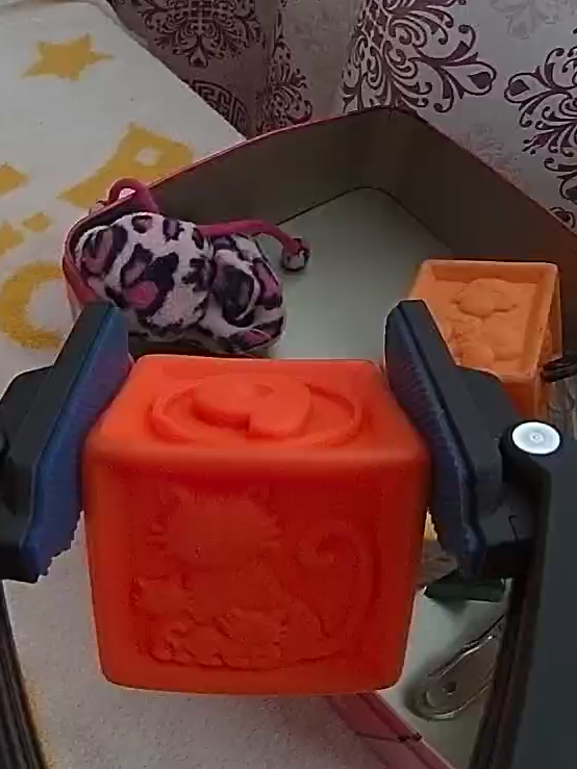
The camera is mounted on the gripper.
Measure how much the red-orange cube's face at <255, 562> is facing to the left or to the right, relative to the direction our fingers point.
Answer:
1° to the left
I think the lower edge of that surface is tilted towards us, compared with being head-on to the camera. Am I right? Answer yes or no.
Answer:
No
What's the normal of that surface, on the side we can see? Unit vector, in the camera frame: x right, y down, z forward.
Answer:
[0.04, 0.25, -0.97]
